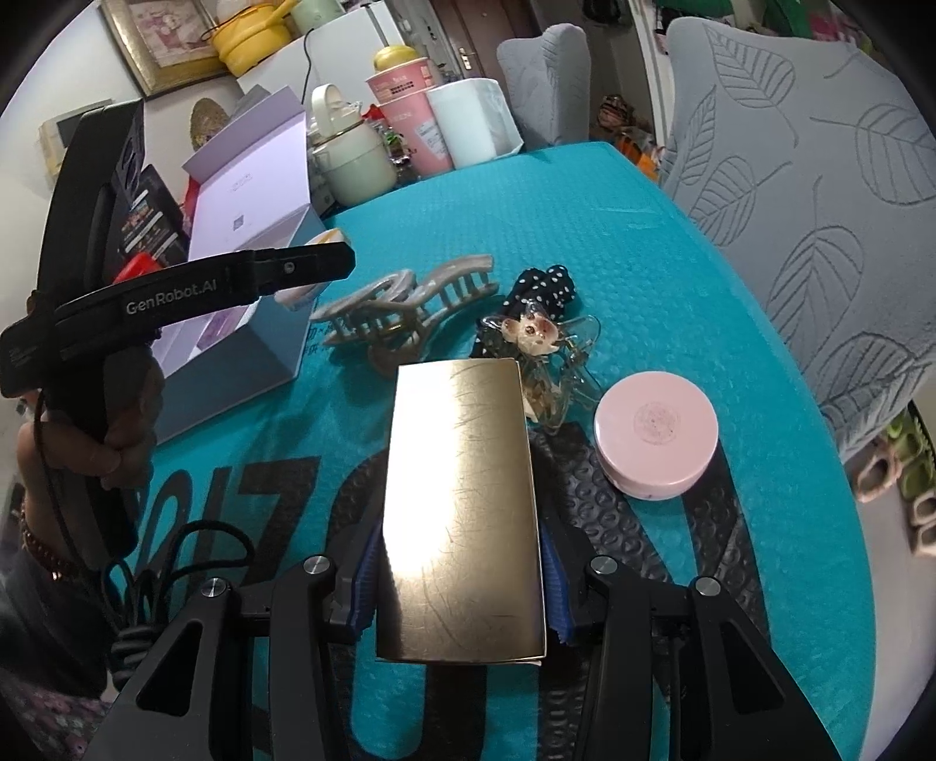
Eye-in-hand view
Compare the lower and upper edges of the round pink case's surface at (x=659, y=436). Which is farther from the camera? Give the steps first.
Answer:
Normal (right, down, forward): [-0.35, -0.58, -0.74]
Result: Upper
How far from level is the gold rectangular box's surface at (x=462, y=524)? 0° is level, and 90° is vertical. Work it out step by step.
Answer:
Normal (right, down, forward): [-0.11, -0.62, -0.78]
Up: [-0.31, -0.59, -0.75]
Result: 12°
